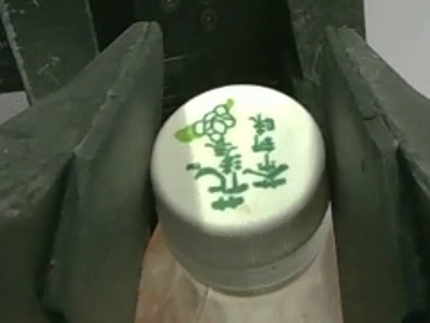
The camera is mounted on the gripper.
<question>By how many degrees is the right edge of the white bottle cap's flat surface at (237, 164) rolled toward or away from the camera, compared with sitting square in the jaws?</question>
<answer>toward the camera by 4 deg</answer>
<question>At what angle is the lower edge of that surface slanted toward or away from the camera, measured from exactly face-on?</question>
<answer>toward the camera by 30 deg</answer>
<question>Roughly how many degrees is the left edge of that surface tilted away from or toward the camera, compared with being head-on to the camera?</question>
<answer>away from the camera by 6 deg</answer>
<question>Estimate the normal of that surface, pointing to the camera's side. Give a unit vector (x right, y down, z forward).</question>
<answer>x=-0.11, y=-0.50, z=-0.86</answer>
